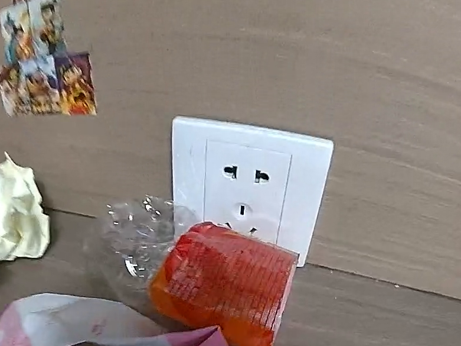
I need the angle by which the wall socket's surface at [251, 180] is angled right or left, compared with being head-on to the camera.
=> Left by 11°.
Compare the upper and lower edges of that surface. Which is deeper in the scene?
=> Lower.
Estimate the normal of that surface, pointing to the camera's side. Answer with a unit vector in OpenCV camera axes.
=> [-0.22, 0.39, -0.89]
